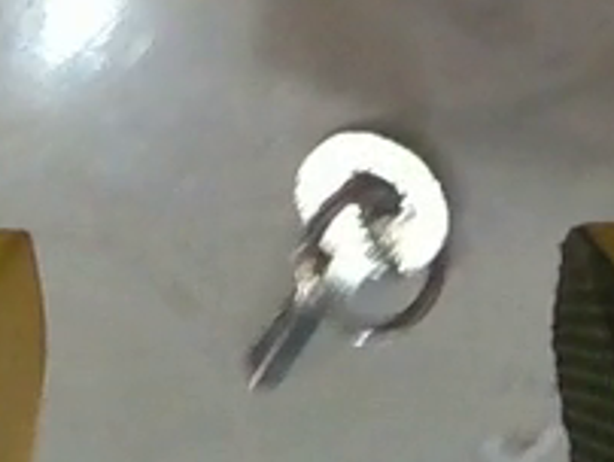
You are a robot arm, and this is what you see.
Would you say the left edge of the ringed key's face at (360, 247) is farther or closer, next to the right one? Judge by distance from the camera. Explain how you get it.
Normal (right, down, forward): x=-0.22, y=0.51, z=-0.83
Result: Farther.

